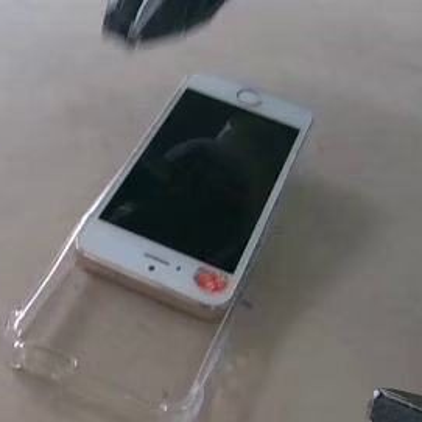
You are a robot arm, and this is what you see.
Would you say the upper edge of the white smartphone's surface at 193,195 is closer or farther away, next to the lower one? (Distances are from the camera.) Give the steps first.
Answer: Normal (right, down, forward): [0.25, -0.70, -0.67]
Result: farther away
